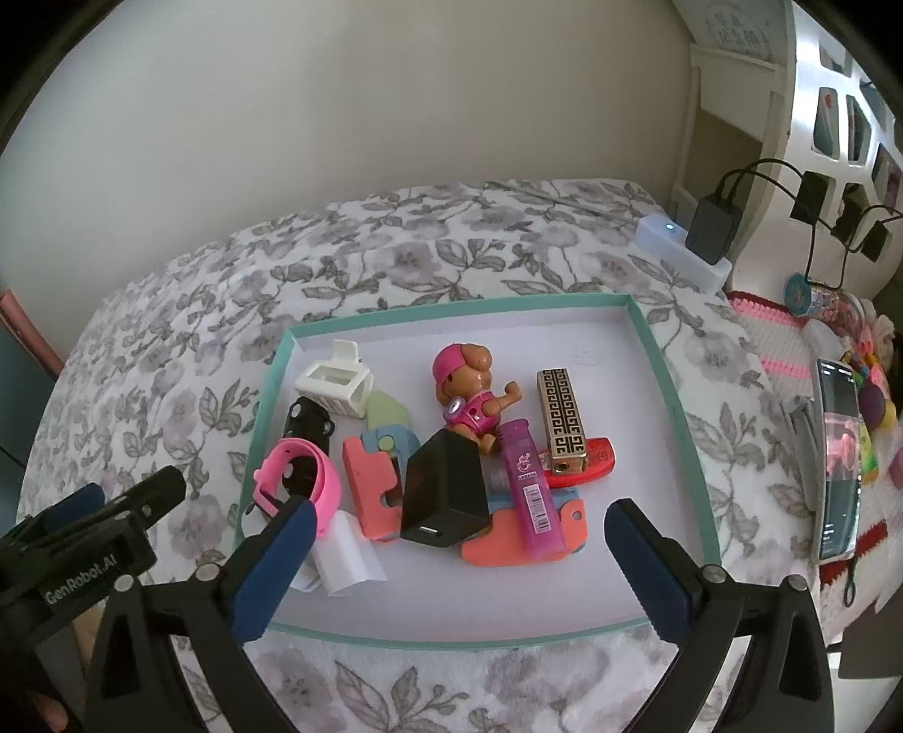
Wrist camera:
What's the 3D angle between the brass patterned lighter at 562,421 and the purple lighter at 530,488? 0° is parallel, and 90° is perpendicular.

22°.

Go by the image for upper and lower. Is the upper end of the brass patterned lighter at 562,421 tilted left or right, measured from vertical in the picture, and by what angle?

Left by 13°.

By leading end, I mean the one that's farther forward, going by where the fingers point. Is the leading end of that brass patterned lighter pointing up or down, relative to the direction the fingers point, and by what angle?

Up by 25°.

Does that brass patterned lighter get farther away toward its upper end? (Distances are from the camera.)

Yes.

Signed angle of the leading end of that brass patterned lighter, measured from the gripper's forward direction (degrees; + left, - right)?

-4

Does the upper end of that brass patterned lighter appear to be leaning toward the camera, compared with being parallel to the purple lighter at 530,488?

No.

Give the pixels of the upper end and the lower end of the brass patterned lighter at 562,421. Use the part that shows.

549,368 and 573,474

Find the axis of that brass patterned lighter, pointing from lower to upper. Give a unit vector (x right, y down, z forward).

[0.07, -0.58, 0.81]

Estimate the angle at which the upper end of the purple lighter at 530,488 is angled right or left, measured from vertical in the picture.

Left by 15°.

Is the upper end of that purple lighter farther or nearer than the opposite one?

Farther.

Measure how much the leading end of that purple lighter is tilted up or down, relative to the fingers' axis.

Up by 43°.

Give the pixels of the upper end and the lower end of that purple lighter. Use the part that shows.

511,421 and 548,556

